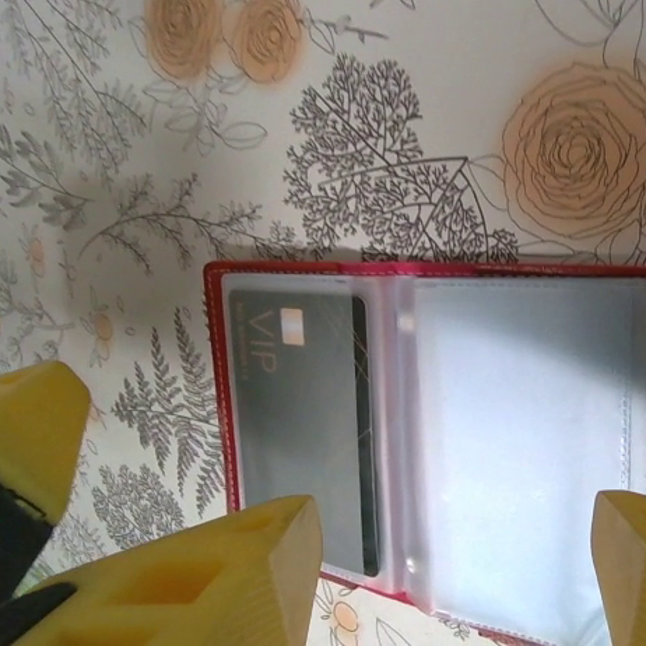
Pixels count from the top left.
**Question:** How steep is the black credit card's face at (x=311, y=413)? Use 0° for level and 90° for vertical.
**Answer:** 2°

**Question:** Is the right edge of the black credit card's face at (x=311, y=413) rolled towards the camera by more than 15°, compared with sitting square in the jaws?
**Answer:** yes

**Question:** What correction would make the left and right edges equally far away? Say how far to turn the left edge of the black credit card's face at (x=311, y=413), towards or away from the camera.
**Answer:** turn it 43° towards the camera

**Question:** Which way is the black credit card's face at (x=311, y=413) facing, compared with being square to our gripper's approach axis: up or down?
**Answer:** up

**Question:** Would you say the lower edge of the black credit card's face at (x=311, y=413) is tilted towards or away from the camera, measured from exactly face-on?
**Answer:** away

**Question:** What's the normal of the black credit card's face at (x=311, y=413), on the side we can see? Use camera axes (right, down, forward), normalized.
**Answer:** x=-0.65, y=0.18, z=-0.74

